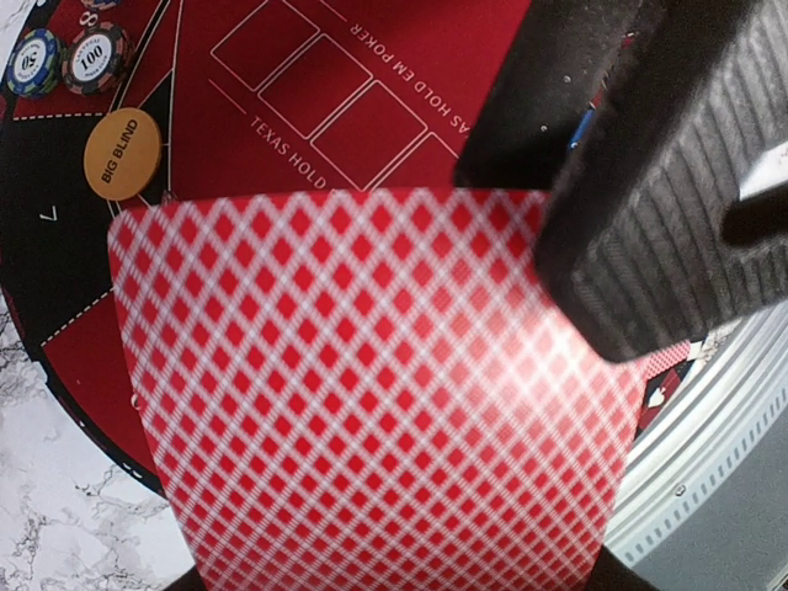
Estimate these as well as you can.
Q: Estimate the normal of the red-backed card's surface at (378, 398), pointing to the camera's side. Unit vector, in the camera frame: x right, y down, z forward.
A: x=0.03, y=0.20, z=-0.98
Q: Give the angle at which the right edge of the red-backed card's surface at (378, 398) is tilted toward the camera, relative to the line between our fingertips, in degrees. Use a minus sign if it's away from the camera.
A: -3
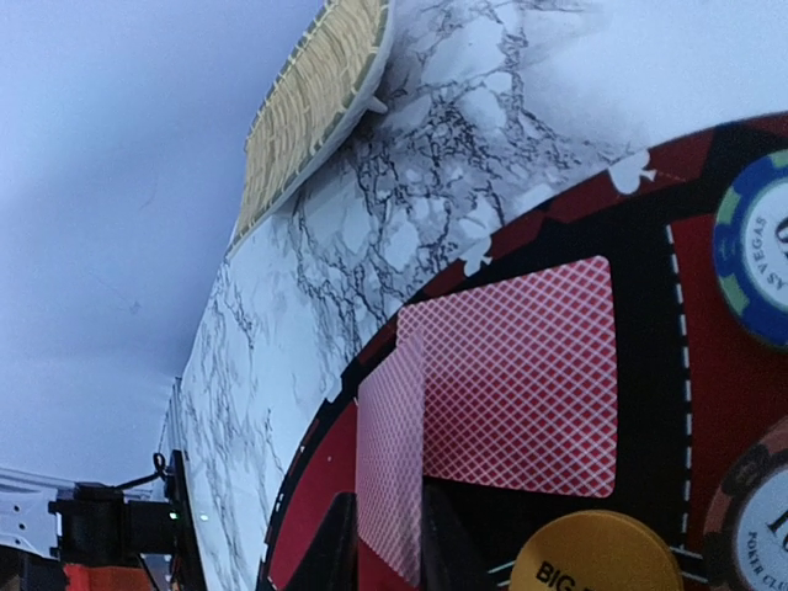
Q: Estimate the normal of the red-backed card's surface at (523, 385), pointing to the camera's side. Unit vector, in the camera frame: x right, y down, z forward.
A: x=-0.77, y=-0.23, z=-0.59
